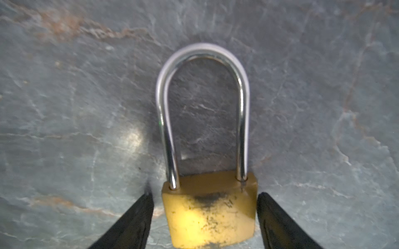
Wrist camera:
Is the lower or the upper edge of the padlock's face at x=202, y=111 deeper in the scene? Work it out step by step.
Normal (right, down, forward): (0.07, 0.37, -0.93)
Result: the lower edge
